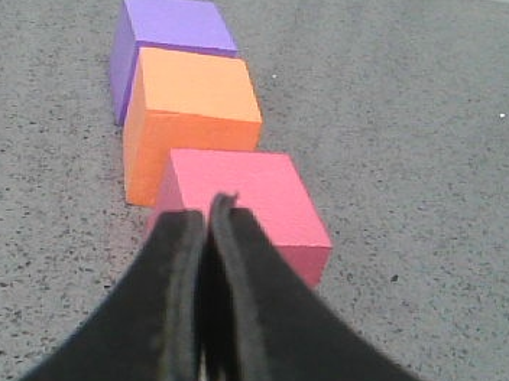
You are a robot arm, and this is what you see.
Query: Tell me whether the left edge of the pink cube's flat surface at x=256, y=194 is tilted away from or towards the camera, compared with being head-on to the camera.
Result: towards
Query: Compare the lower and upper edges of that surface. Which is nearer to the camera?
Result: lower
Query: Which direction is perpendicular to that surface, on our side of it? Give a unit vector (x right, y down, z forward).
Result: [0.27, -0.74, -0.61]
